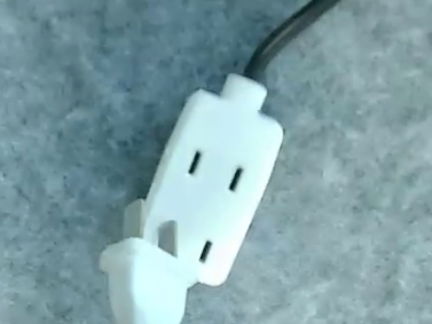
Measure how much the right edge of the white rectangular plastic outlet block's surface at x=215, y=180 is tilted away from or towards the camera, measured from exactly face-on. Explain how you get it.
Normal (right, down, forward): (0.09, -0.06, -0.99)
Result: 5 deg away from the camera
